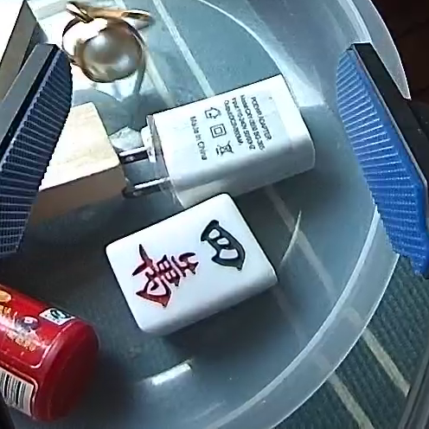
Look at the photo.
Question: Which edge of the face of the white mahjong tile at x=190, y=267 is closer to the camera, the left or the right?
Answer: Right.

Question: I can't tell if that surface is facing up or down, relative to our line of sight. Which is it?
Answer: Up.

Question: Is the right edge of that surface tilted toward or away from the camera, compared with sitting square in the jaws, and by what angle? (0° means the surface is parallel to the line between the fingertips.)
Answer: 9 deg toward.

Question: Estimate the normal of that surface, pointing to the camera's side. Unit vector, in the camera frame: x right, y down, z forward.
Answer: [-0.14, -0.26, -0.96]

